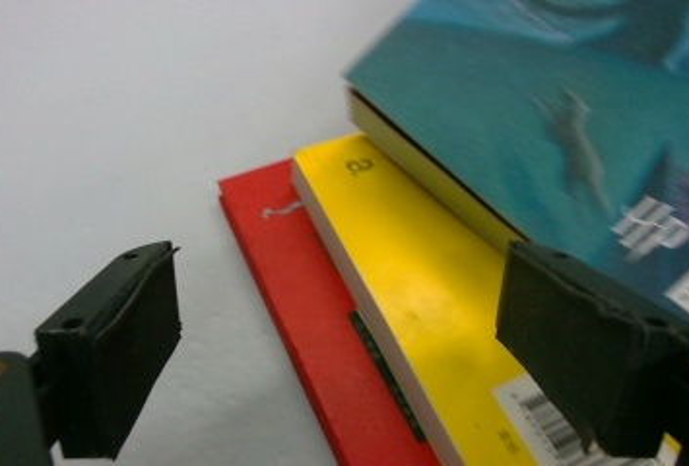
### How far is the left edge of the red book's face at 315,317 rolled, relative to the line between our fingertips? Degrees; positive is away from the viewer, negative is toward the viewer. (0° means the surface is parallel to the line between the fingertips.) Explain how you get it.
Normal (right, down, forward): (0.07, -0.58, -0.81)
Line between the fingertips: (1.00, 0.00, 0.09)
Result: 1

